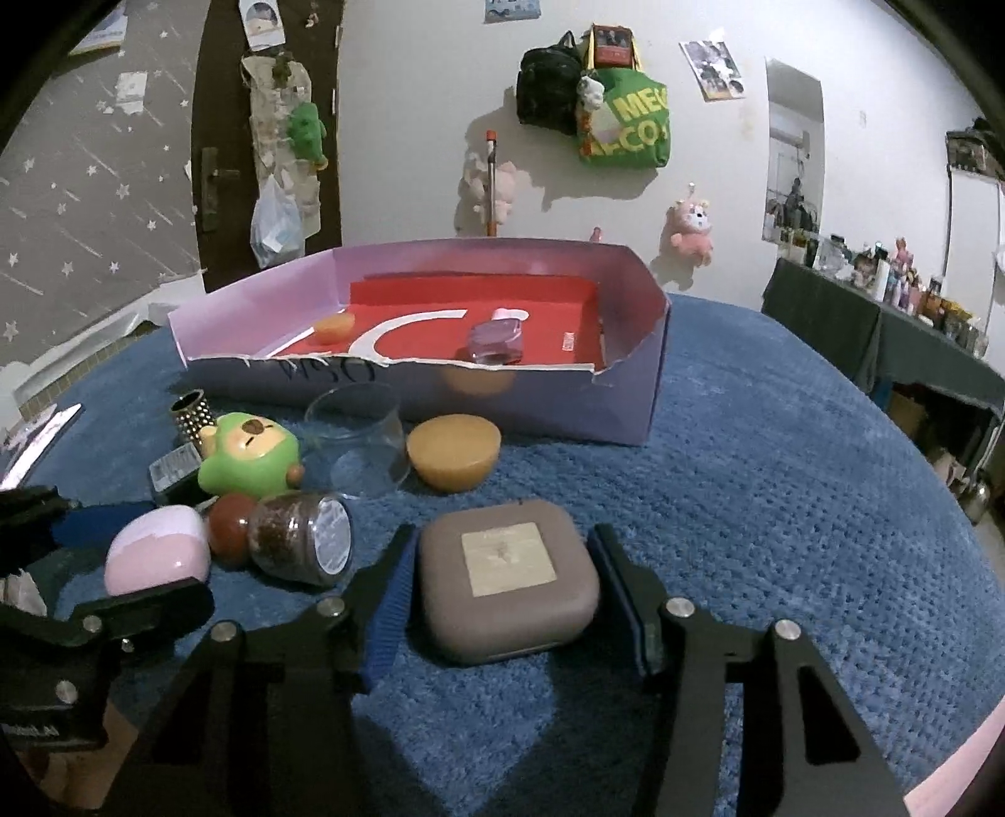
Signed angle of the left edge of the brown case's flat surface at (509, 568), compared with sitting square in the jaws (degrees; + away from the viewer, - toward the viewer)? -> 2
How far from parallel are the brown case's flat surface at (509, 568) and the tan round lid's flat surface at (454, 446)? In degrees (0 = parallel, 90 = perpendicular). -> 4°
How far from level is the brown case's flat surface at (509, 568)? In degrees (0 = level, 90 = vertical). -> 1°
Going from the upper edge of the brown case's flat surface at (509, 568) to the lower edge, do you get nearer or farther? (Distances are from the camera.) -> nearer
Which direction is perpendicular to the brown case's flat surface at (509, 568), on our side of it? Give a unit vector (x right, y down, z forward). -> [-0.02, -0.86, -0.50]
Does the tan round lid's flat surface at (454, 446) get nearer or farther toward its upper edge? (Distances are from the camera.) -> farther
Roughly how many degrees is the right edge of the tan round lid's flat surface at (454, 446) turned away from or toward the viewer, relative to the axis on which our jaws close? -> toward by 2°
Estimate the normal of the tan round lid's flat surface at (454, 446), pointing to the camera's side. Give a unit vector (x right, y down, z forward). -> [-0.04, -0.83, -0.56]
